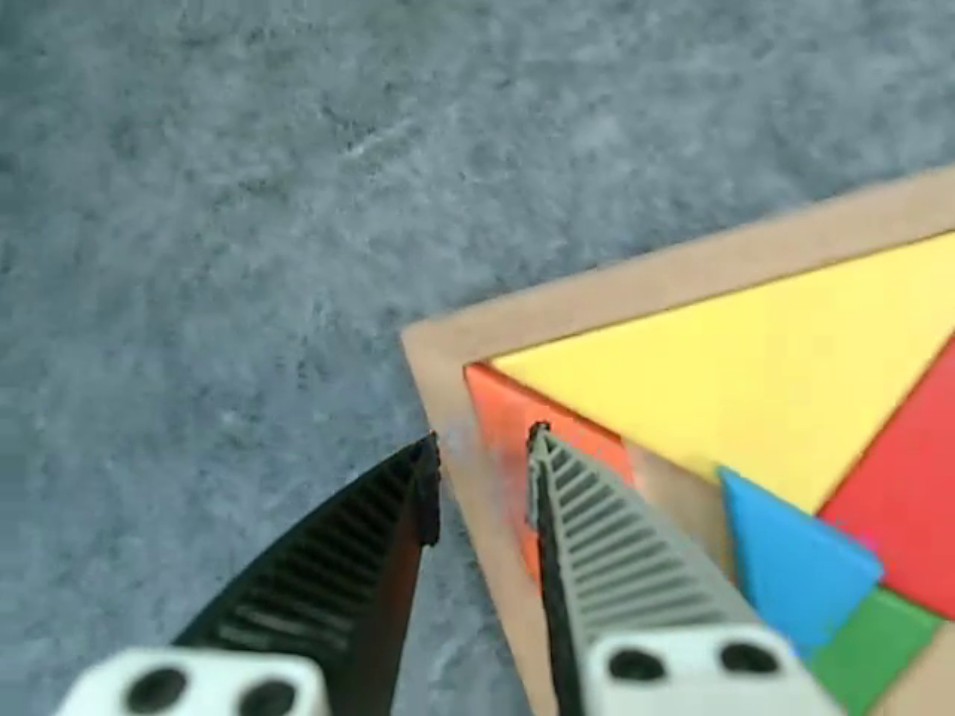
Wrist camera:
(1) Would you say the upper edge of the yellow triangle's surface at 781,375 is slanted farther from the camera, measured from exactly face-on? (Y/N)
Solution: N
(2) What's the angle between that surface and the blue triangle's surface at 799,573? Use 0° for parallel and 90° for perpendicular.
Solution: 4 degrees.
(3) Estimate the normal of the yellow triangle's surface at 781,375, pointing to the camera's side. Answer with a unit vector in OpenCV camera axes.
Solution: x=-0.09, y=0.24, z=-0.97
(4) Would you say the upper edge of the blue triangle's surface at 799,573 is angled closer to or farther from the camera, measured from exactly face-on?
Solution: Closer.
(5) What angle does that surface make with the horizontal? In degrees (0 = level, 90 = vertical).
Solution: 5 degrees.
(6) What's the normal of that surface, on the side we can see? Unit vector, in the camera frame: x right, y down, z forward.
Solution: x=-0.13, y=0.18, z=-0.97
